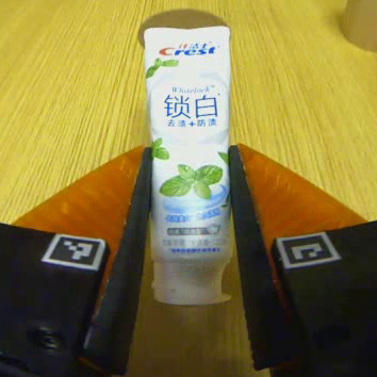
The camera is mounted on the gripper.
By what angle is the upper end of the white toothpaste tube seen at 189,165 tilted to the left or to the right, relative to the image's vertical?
left by 1 degree
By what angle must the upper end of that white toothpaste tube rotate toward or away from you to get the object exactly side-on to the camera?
turn it away from me by 13 degrees
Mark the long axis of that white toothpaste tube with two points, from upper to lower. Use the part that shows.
187,18 and 192,306
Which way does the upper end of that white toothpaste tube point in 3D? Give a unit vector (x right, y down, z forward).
[-0.02, -0.97, -0.25]
